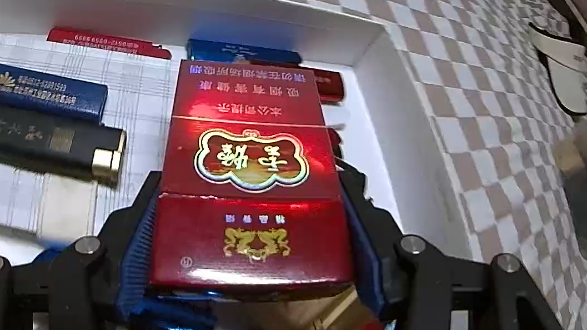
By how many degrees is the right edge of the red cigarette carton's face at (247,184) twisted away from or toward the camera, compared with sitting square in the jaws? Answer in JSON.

{"direction": "away", "degrees": 6}

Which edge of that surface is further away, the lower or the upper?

upper

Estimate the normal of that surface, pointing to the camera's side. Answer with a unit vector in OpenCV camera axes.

(0.22, -0.54, -0.82)

